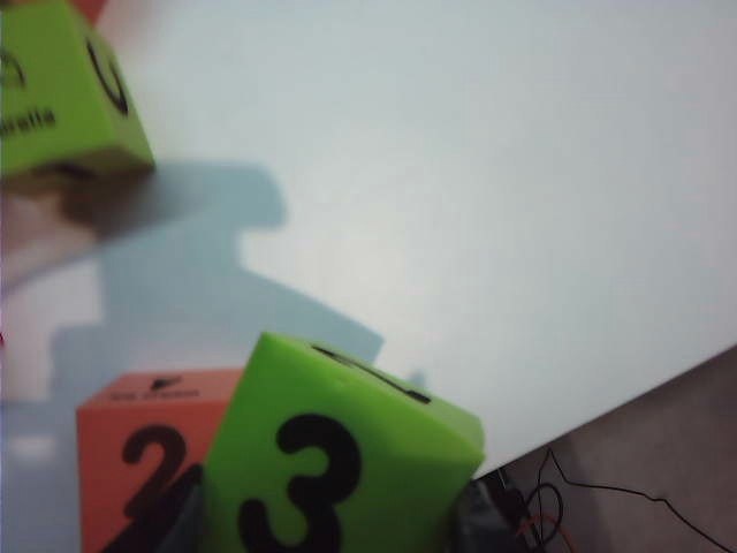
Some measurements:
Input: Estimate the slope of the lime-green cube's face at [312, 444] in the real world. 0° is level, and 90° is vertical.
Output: 25°
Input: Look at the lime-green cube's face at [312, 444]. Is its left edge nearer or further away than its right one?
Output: Further away
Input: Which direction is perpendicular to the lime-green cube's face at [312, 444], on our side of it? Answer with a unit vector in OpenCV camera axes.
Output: [-0.18, -0.27, -0.94]
